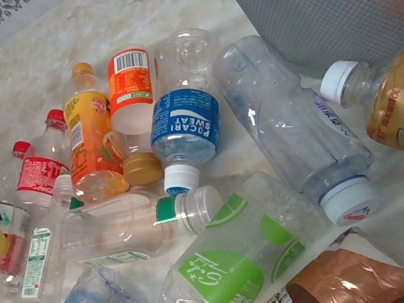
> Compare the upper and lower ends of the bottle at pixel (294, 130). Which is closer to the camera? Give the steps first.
Ends: upper (225, 49); lower (368, 216)
Axis, lower to upper (right, down, forward): (-0.40, -0.66, 0.63)
Result: Lower
